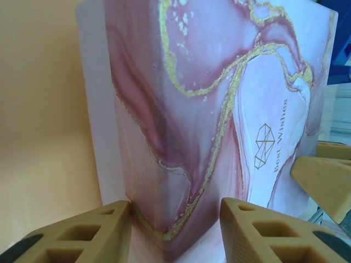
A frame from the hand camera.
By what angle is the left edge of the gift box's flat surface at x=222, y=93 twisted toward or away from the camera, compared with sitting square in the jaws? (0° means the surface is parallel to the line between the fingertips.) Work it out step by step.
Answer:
Normal (right, down, forward): [0.62, 0.17, -0.76]
Line between the fingertips: [1.00, 0.01, 0.00]
Result: 38° toward
